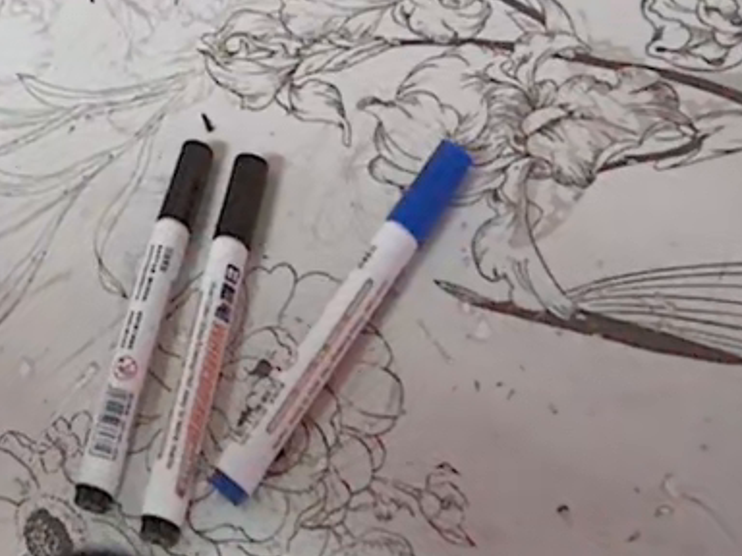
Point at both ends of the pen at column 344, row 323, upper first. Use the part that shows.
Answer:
column 459, row 147 and column 227, row 501
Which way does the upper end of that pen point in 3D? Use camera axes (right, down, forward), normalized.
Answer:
(0.56, -0.79, 0.26)
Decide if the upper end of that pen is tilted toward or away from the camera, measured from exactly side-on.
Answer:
away
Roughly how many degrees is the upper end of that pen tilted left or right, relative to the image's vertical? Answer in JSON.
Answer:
{"direction": "right", "degrees": 33}
